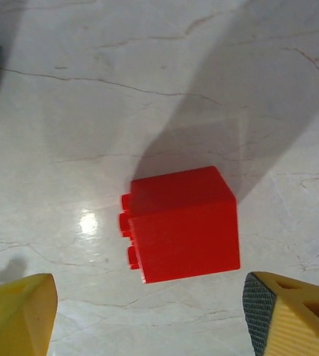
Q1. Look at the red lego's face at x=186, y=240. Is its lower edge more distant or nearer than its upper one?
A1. more distant

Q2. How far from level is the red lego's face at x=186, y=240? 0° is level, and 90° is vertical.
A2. 2°

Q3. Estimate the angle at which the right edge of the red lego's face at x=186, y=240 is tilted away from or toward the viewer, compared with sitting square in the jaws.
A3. away from the viewer by 1°

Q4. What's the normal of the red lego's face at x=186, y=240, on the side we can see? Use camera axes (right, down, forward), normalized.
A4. x=0.05, y=0.36, z=-0.93

